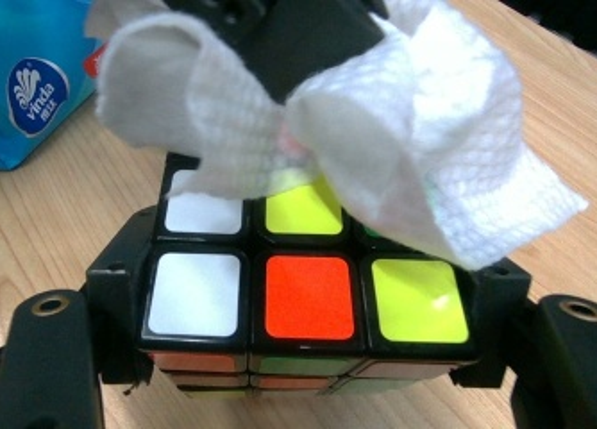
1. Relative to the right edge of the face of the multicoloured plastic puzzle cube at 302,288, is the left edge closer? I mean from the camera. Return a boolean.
true
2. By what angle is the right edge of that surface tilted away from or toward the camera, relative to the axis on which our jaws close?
0°
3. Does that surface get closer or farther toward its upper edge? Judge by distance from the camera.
farther
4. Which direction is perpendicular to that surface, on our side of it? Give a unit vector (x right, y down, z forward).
[0.13, -0.49, -0.87]
